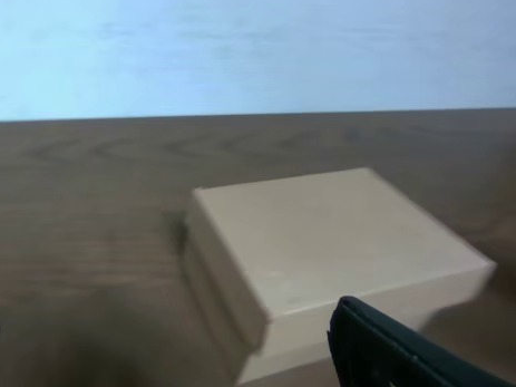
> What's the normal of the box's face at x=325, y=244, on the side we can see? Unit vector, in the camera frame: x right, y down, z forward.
[0.23, -0.78, -0.58]
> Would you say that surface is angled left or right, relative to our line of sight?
right
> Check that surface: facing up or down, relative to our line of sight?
up
